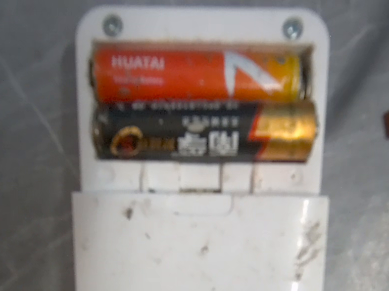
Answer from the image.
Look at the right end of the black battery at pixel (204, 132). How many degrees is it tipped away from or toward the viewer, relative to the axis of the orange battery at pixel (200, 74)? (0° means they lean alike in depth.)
Toward by 2 degrees.
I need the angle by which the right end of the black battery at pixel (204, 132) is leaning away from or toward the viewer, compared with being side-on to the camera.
Toward by 1 degree.
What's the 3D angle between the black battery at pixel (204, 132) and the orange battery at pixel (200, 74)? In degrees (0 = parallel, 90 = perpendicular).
2 degrees.
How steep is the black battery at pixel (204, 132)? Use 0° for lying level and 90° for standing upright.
1 degree.
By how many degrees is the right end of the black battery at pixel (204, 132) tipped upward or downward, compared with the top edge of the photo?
Down by 1 degree.
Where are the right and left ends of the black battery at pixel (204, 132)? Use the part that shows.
(316, 134) and (92, 131)
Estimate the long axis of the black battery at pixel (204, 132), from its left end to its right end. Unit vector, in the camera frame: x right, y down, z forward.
[1.00, 0.01, -0.04]
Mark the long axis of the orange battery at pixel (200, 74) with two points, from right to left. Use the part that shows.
(310, 78) and (90, 70)
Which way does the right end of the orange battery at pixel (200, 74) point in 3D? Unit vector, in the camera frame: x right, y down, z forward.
[1.00, 0.03, 0.00]
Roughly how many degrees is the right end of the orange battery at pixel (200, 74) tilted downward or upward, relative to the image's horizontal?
Down by 2 degrees.
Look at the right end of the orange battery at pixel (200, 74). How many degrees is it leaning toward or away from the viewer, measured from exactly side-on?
Away by 1 degree.
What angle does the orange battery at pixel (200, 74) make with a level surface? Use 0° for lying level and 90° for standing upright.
2 degrees.
